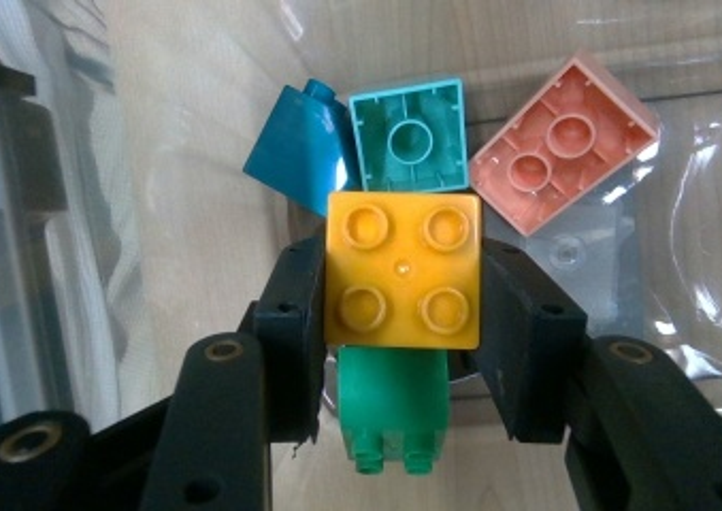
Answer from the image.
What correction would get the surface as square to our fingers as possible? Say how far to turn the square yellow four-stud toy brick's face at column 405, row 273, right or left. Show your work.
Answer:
Normal (right, down, forward): (-0.04, -0.03, -1.00)
Fingers: (-0.02, -0.31, 0.95)
Result: Turn it right by 4 degrees.
